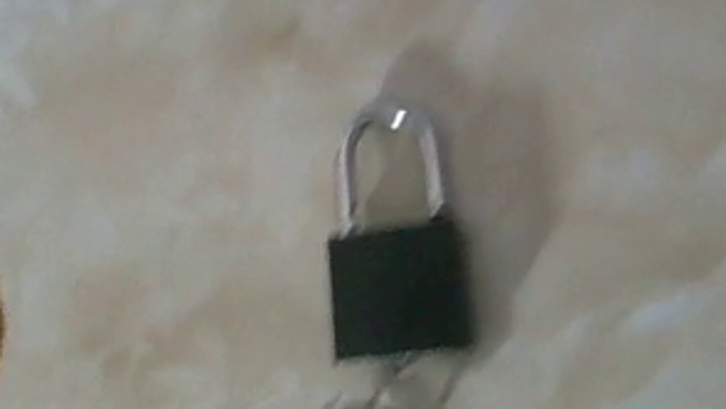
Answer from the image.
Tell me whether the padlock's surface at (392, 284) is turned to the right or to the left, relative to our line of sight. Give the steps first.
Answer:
Normal (right, down, forward): (-0.31, -0.10, -0.95)
Result: left
